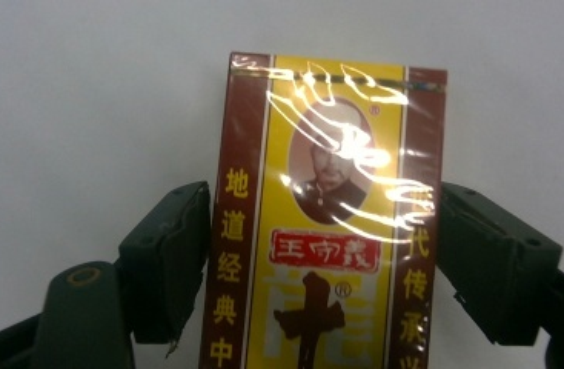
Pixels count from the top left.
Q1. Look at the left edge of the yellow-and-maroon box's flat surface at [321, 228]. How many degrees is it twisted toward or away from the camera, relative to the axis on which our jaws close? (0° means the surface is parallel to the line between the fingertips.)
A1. 1 deg away

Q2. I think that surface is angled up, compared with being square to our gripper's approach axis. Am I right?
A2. yes

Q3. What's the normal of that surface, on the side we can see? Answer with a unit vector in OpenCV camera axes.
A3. (-0.04, -0.02, -1.00)

